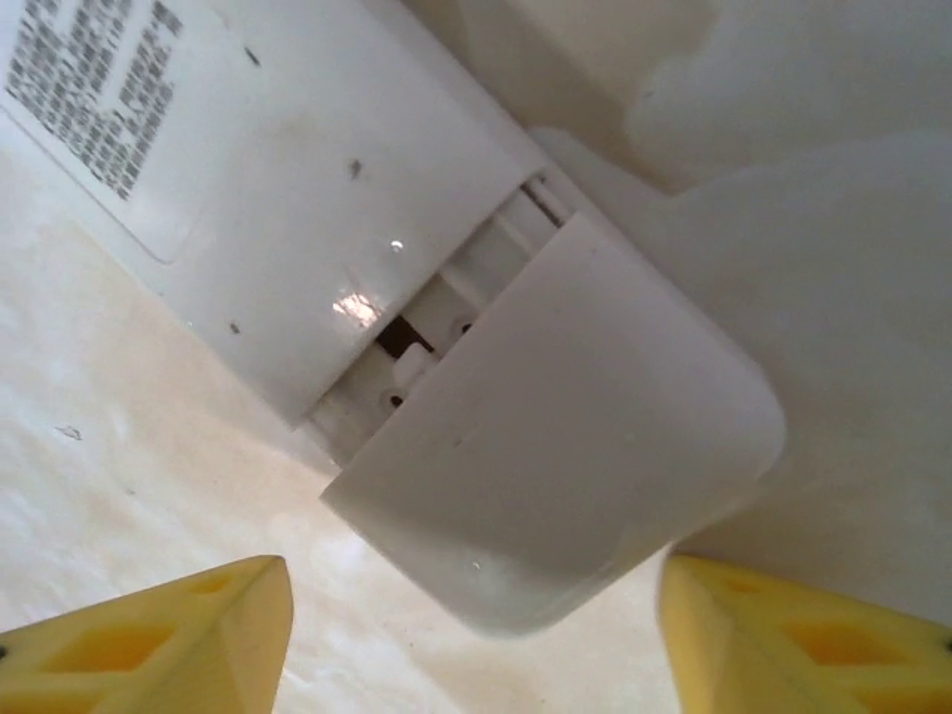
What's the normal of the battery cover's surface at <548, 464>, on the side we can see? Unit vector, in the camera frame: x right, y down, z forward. (-0.18, 0.29, -0.94)
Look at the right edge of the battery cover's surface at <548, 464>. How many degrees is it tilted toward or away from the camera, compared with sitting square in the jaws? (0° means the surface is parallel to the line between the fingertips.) 11 deg toward
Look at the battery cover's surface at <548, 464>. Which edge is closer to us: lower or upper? upper
